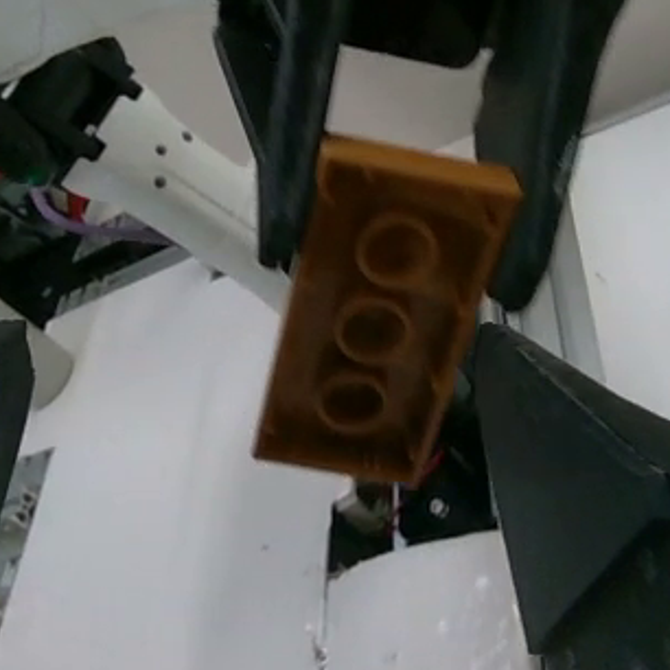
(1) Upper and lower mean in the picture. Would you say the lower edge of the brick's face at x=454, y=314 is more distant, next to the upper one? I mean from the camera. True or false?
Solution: true
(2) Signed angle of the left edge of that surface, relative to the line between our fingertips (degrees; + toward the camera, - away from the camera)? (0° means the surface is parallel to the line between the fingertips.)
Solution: -4
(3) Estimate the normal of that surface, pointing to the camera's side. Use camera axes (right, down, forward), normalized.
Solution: (-0.03, 0.62, -0.79)
